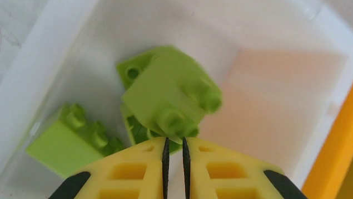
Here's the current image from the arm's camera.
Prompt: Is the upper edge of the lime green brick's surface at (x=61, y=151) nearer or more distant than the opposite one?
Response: Nearer

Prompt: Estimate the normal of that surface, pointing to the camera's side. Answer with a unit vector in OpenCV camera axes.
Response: (0.36, 0.25, -0.90)

